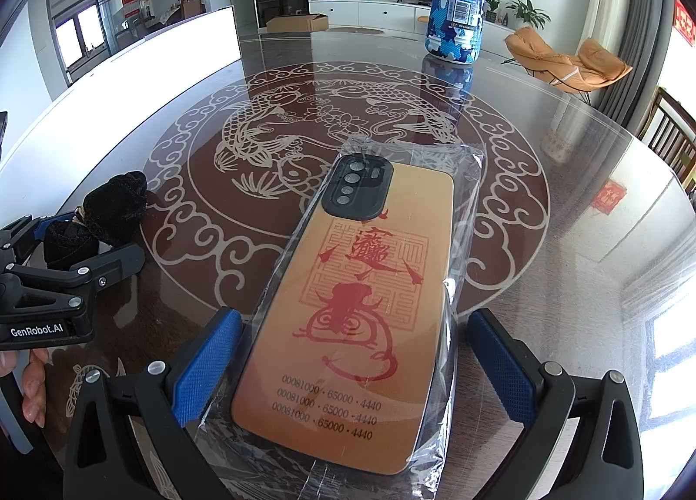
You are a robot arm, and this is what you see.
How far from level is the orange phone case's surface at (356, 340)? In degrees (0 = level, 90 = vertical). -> 2°
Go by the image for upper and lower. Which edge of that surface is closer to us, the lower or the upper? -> lower
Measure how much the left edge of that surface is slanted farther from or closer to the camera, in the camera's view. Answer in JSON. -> {"direction": "farther", "degrees": 1}
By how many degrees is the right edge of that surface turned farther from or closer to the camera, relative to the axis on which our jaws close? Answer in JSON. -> {"direction": "closer", "degrees": 2}
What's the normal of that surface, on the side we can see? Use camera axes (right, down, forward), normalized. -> x=-0.04, y=-0.56, z=-0.83
